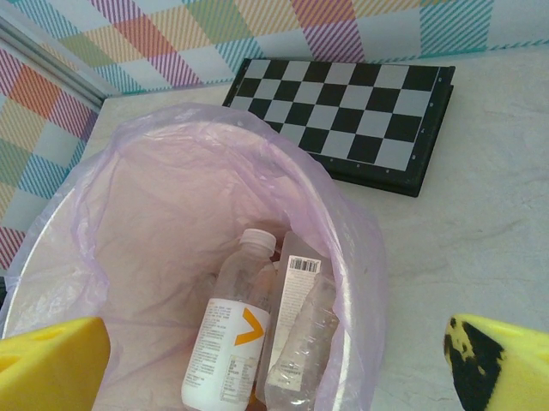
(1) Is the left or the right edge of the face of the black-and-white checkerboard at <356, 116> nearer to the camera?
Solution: Right
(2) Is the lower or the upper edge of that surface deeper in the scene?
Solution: Upper
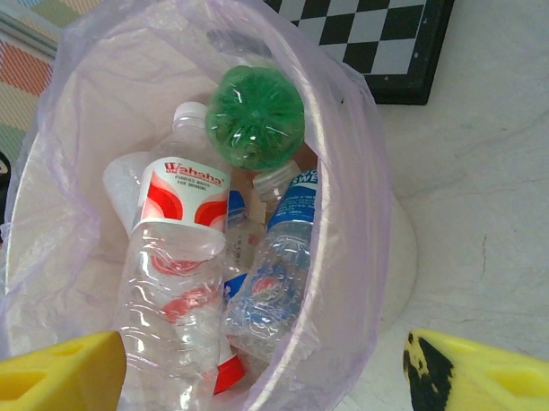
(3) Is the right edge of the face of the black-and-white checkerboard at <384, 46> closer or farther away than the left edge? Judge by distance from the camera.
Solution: Closer
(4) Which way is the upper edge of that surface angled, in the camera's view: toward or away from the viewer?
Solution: Away
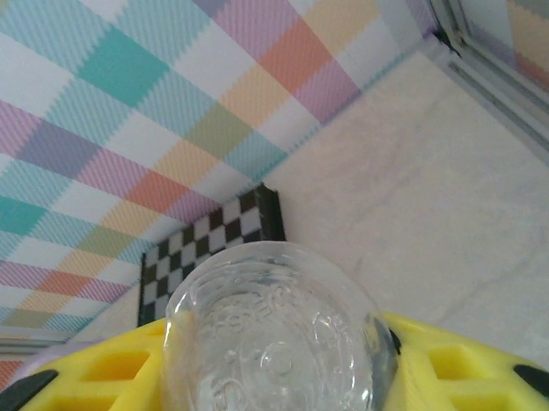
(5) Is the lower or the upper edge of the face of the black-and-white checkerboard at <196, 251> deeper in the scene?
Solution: Upper
